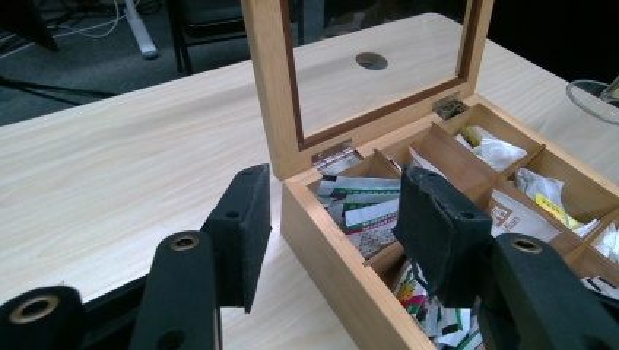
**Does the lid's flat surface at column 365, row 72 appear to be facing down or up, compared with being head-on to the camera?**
down

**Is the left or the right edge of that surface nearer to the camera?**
left

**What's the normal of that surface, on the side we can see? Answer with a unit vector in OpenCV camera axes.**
(0.54, 0.34, -0.77)

